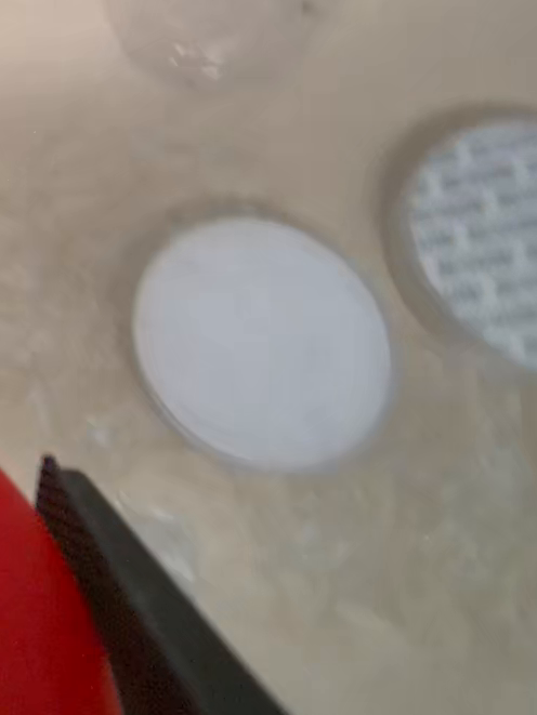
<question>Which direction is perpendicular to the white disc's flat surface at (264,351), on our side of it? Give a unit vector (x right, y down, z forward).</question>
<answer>(0.22, -0.13, -0.97)</answer>
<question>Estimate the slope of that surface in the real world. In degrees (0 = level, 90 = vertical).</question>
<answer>1°.</answer>
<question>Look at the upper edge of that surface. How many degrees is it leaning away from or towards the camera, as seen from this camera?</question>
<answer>8° away.</answer>
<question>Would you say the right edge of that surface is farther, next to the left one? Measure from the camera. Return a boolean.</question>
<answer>True</answer>
